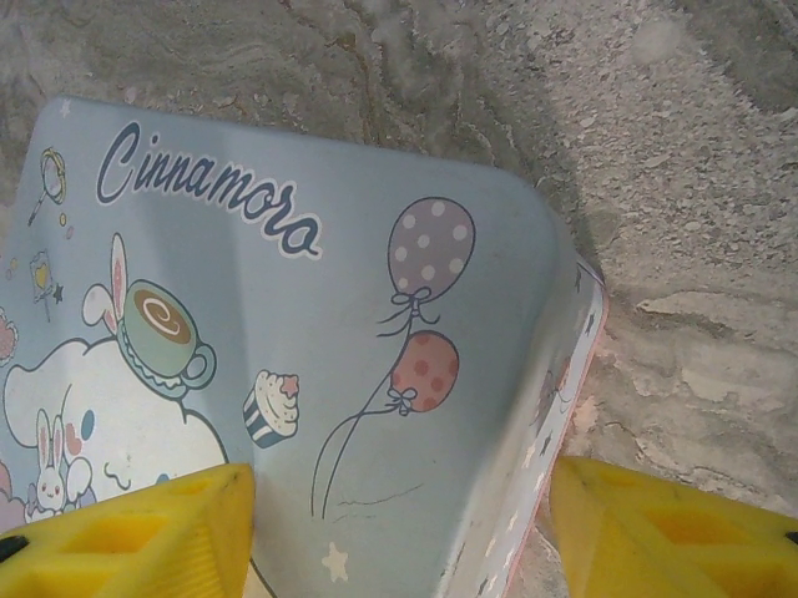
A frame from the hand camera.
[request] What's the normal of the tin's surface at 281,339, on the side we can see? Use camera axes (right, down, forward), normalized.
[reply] [-0.48, -0.09, -0.87]
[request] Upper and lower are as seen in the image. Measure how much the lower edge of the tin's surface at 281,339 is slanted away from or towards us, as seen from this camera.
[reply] 2 degrees towards
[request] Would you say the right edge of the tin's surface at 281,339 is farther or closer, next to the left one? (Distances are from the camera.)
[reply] closer
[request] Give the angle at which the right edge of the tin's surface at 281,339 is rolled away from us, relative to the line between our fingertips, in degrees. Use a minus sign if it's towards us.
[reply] -28
